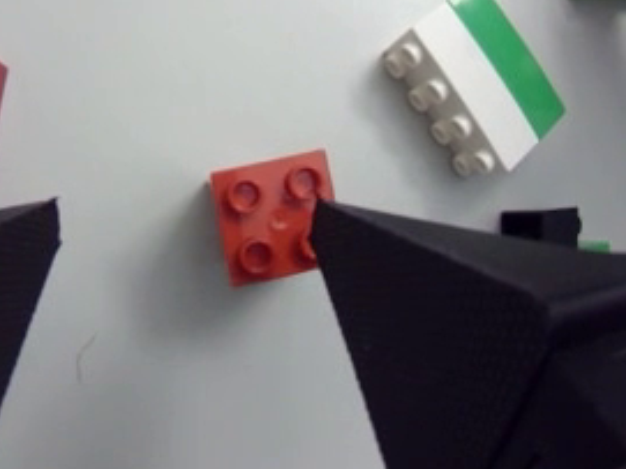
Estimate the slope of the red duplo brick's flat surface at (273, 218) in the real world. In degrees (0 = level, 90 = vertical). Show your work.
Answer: Normal (right, down, forward): (0.22, 0.08, -0.97)
Up: (0.22, 0.07, -0.97)
Result: 1°
